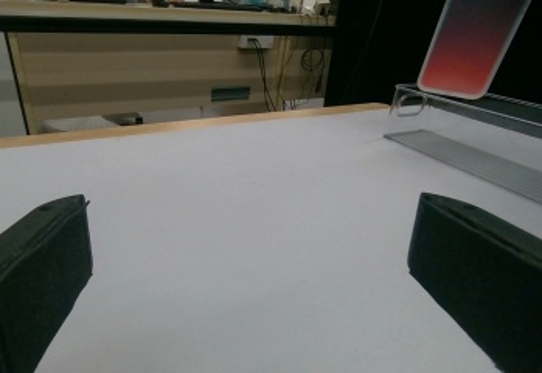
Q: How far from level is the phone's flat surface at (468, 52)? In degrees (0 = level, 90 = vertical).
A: 88 deg.
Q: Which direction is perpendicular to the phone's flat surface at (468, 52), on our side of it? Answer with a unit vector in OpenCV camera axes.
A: (-0.51, 0.36, -0.78)
